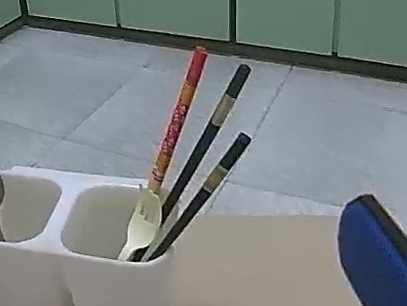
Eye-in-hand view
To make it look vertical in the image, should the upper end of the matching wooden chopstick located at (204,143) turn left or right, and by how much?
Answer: Turn it left by 30°
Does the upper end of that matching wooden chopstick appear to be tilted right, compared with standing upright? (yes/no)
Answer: Yes
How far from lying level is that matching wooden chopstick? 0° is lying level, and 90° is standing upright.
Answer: 59°
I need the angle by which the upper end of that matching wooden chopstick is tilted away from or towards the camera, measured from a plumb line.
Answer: Away by 12°
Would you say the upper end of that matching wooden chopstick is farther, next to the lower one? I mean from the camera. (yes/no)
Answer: No
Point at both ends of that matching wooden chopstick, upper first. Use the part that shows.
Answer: (247,64) and (159,220)
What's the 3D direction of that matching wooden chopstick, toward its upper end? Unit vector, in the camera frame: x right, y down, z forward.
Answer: x=0.47, y=-0.82, z=-0.34
